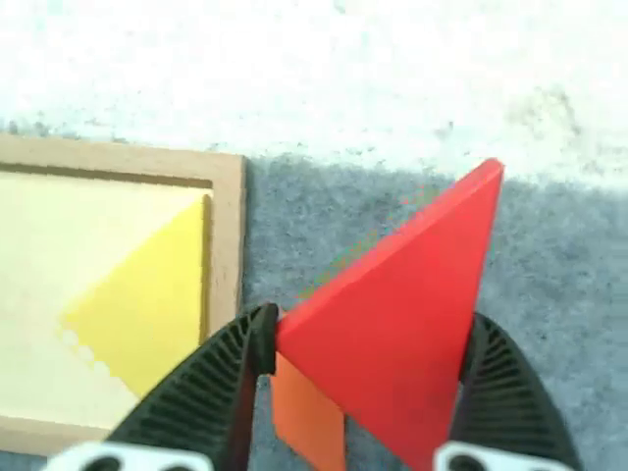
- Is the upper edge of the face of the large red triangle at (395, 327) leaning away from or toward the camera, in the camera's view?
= toward
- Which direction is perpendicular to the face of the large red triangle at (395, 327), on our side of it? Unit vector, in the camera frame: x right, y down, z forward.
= (-0.01, 0.40, -0.92)
